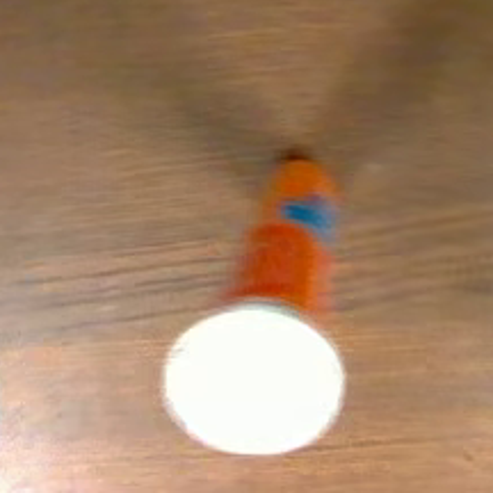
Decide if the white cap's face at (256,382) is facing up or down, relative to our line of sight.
Down.
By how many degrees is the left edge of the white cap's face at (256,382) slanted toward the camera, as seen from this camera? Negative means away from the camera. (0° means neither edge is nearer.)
-10
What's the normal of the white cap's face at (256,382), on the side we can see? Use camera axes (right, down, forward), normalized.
(-0.17, 0.40, -0.90)
